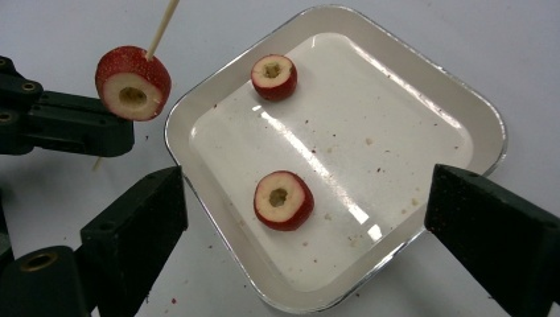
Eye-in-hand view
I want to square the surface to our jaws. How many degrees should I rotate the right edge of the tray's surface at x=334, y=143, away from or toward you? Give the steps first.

Normal (right, down, forward): x=-0.20, y=-0.39, z=-0.90
Line between the fingertips: x=1.00, y=0.01, z=0.01
Result: turn it 12 degrees away from me

